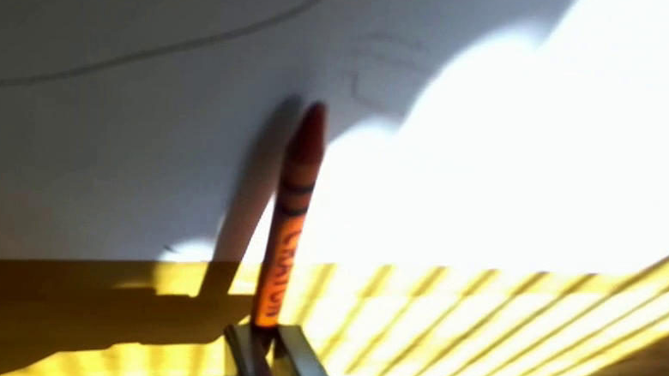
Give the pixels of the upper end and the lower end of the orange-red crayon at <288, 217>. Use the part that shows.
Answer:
<317, 102> and <261, 326>
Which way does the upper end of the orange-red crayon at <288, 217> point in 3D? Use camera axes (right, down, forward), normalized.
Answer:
x=0.21, y=-0.72, z=-0.66
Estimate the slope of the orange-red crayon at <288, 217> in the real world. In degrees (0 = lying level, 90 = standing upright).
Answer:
11°
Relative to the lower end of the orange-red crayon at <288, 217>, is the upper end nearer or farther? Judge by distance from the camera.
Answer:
nearer
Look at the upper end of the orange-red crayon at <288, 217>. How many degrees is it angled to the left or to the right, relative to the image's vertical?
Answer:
right by 14°
